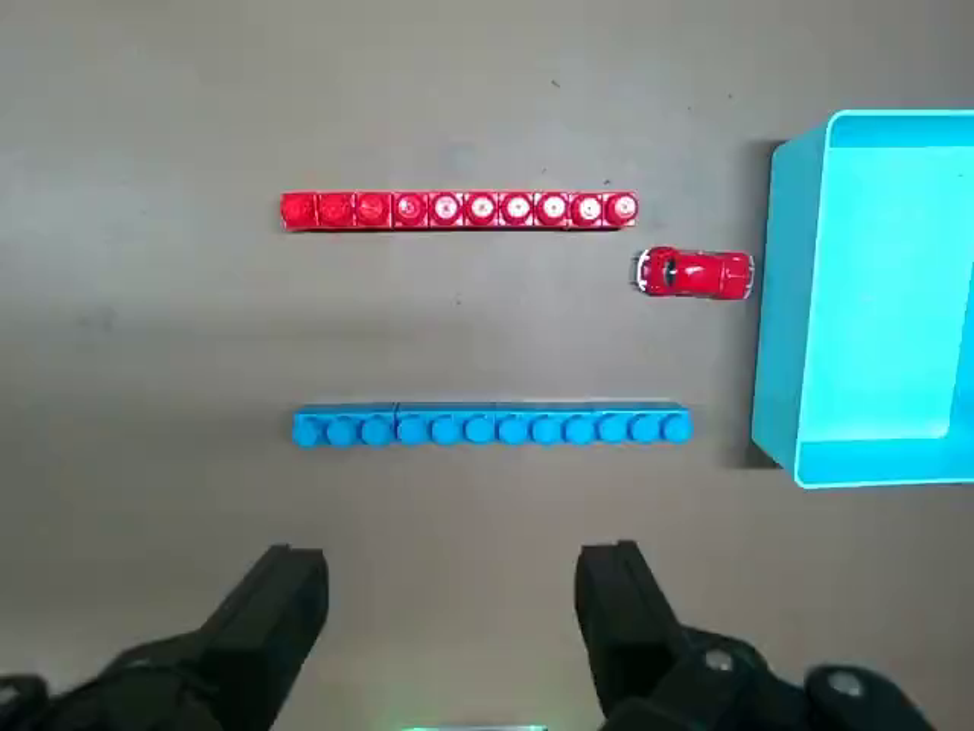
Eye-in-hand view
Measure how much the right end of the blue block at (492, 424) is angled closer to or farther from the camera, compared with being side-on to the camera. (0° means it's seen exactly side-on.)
5° farther from the camera.

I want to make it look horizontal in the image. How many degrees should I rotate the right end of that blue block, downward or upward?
0°.

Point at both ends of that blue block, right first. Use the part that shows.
(691, 422) and (293, 425)

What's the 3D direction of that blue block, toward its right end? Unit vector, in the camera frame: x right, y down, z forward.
x=1.00, y=0.00, z=0.07

